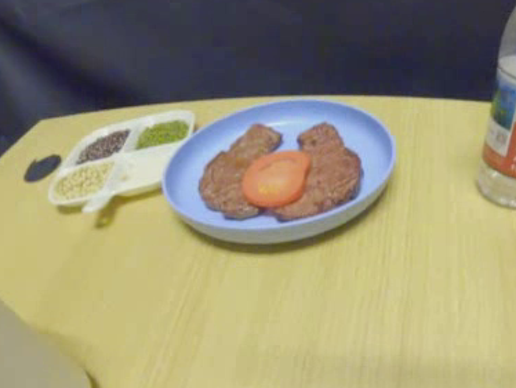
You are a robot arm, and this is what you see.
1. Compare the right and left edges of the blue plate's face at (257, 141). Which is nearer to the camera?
the right edge
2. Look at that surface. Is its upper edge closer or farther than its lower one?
farther
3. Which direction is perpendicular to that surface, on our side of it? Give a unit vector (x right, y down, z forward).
[-0.21, -0.72, -0.66]
